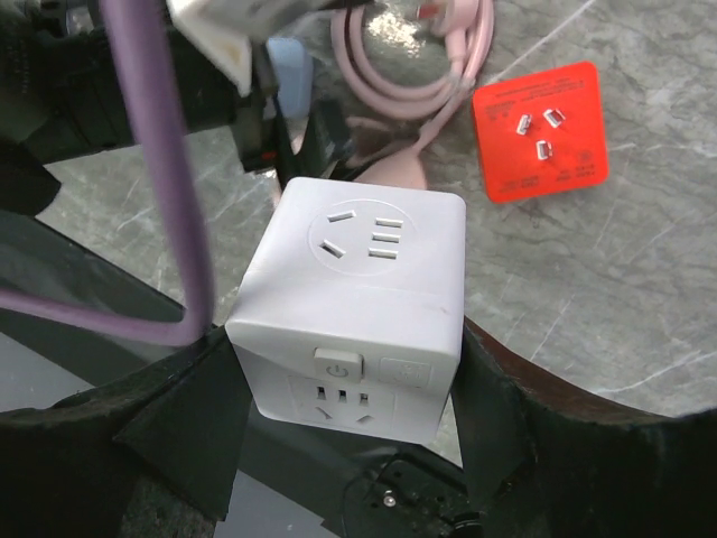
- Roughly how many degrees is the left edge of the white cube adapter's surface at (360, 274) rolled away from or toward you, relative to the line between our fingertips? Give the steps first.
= Normal (right, down, forward): [-0.02, -0.63, -0.78]
Line between the fingertips: [1.00, 0.00, -0.03]
Result: 0 degrees
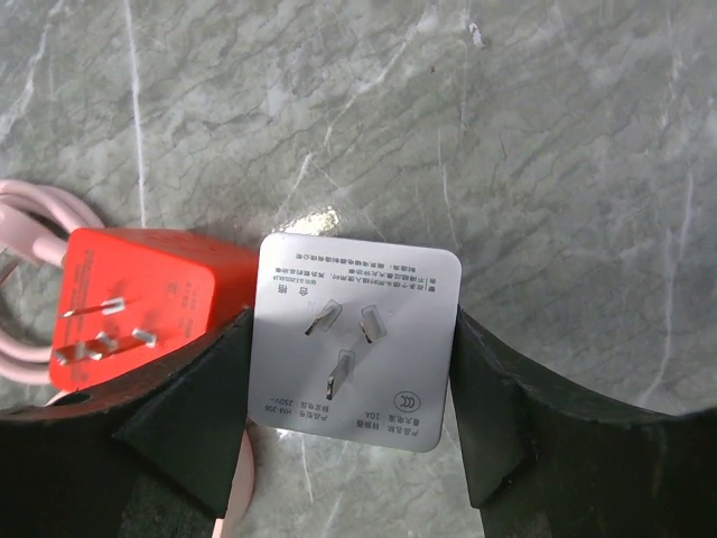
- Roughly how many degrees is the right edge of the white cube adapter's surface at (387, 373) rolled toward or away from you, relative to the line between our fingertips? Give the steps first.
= Normal (right, down, forward): [-0.16, 0.01, -0.99]
Line between the fingertips: [1.00, 0.00, -0.03]
Result: 7 degrees toward
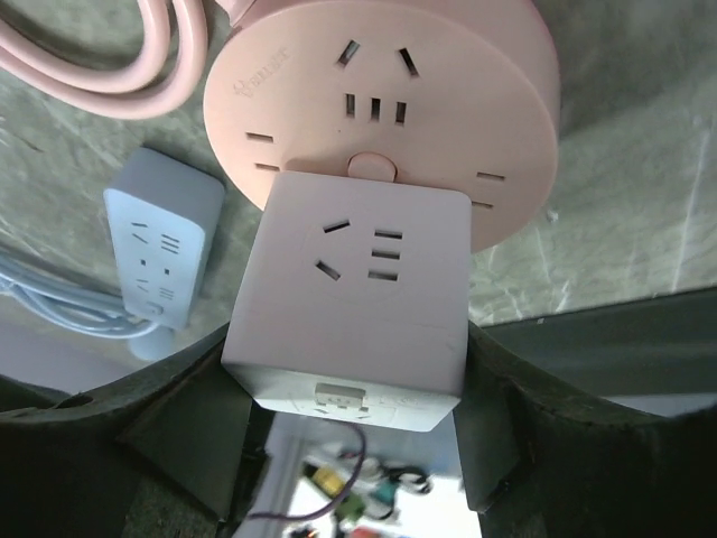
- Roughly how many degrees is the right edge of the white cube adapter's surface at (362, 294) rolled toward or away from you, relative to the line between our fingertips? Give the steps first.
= Normal (right, down, forward): [-0.01, -0.42, -0.91]
Line between the fingertips: [1.00, 0.00, -0.03]
Result: 1 degree away
